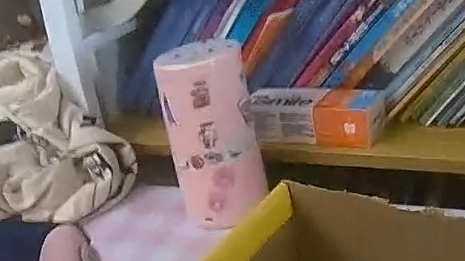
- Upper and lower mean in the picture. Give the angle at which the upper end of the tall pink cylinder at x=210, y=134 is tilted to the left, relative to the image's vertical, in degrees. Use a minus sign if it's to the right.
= 14
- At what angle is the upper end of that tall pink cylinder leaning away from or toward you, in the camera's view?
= Toward by 20°.
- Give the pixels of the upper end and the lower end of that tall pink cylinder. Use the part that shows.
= x=189, y=43 and x=234, y=225
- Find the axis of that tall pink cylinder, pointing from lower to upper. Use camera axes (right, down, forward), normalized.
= (-0.23, -0.91, -0.34)
